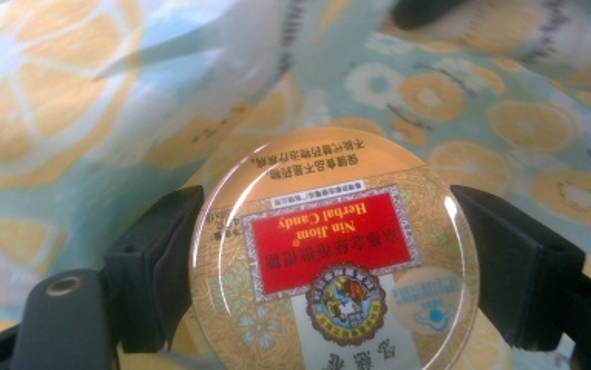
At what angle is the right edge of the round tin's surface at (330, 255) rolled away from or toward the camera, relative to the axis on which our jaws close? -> 2 degrees away.
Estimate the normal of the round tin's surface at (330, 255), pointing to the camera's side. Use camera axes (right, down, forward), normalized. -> (0.04, -0.29, -0.96)
